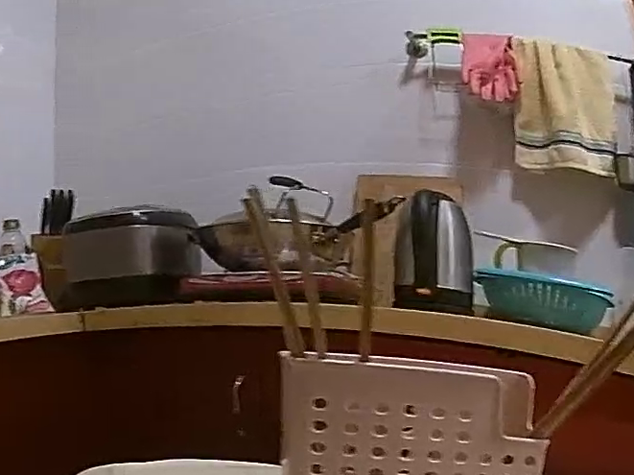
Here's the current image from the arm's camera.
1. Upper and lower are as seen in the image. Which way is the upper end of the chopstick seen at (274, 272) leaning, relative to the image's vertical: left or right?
left
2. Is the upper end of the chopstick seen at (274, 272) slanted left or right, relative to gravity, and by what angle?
16 deg left
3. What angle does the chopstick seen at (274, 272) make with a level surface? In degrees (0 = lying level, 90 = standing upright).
71 deg
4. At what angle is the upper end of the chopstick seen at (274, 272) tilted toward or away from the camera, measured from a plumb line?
10 deg toward
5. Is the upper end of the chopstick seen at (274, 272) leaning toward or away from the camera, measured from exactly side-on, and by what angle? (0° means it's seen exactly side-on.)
6 deg toward
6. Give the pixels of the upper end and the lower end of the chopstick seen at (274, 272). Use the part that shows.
(247, 187) and (299, 358)
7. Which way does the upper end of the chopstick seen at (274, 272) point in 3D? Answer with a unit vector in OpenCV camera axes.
[-0.24, -0.97, -0.07]
